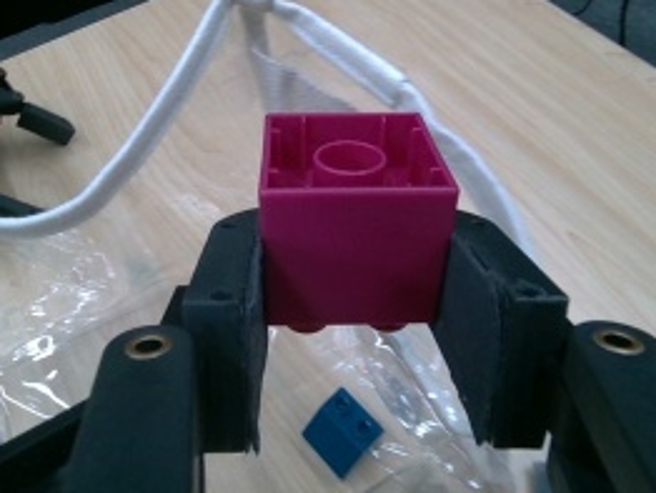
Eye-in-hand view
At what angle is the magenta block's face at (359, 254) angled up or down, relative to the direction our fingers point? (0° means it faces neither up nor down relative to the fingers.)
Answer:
down by 9 degrees
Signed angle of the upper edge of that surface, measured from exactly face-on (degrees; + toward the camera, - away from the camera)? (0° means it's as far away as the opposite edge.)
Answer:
31
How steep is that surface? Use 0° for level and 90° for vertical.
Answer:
61 degrees
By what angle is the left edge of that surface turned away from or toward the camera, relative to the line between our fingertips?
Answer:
away by 1 degree
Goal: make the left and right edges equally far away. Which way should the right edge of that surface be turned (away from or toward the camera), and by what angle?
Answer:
turn it toward the camera by 6 degrees
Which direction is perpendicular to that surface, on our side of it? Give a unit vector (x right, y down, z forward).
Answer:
(0.04, 0.50, -0.87)
